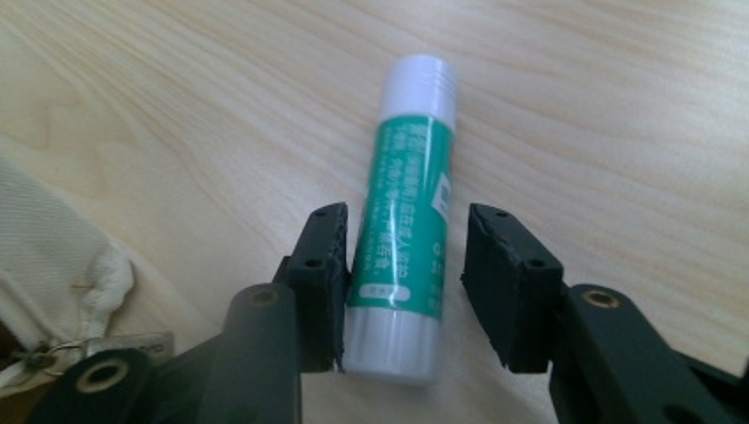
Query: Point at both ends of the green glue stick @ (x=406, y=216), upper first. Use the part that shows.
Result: (x=424, y=55) and (x=388, y=379)
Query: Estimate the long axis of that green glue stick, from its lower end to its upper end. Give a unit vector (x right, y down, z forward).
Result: (0.13, -0.92, 0.36)
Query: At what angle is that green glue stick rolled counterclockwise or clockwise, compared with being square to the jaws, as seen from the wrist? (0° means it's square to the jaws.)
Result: 10 degrees clockwise
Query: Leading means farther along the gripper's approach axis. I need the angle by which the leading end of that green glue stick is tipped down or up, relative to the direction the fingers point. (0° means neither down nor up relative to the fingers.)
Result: 51 degrees up
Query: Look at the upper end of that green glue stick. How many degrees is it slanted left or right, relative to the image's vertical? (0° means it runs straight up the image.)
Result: 6 degrees right
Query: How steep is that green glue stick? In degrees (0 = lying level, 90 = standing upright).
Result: 5 degrees
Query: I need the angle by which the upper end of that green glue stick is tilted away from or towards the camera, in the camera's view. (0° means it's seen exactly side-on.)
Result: 25 degrees away from the camera
